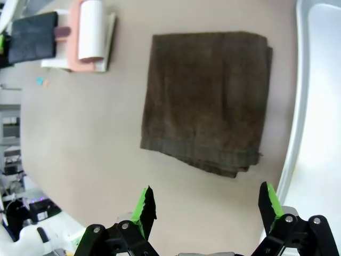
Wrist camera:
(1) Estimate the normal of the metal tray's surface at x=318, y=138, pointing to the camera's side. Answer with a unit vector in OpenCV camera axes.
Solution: (-0.46, 0.04, -0.89)
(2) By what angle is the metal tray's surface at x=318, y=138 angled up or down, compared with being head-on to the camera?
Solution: 5 degrees down
